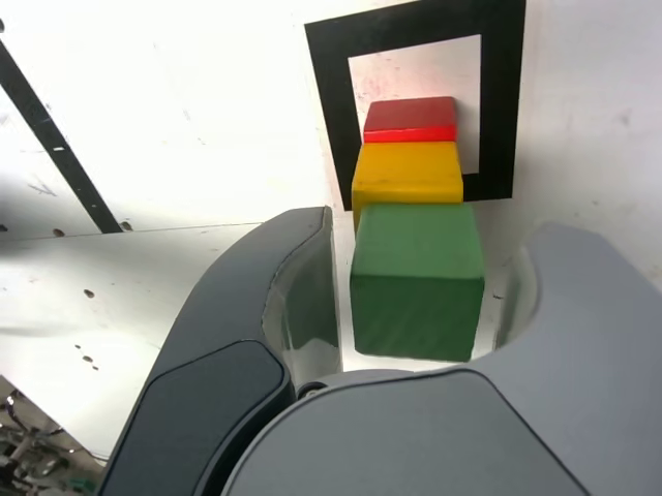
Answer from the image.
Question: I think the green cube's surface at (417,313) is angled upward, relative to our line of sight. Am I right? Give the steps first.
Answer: Normal (right, down, forward): (-0.22, 0.49, -0.84)
Result: no

